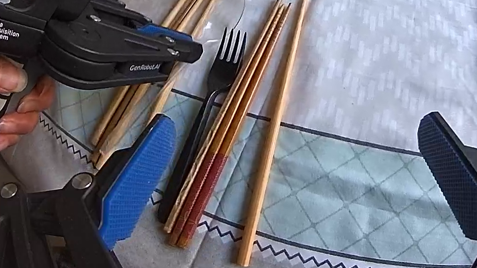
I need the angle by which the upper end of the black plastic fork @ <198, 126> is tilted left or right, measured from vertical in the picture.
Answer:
Right by 23 deg.
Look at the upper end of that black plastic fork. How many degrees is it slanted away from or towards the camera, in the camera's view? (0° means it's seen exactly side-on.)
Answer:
Away from the camera by 7 deg.
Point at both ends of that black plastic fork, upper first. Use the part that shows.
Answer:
<241, 31> and <160, 221>
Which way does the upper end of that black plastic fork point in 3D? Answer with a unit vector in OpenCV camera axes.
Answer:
x=0.37, y=-0.92, z=0.14
